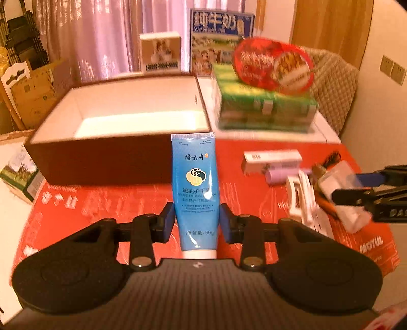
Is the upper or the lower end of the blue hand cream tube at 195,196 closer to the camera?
the lower end

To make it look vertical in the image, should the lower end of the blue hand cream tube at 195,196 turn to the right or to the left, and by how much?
turn it 3° to the left

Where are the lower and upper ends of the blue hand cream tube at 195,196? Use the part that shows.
199,259 and 191,132

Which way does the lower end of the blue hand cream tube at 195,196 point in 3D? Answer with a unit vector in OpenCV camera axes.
[0.07, 0.91, -0.40]

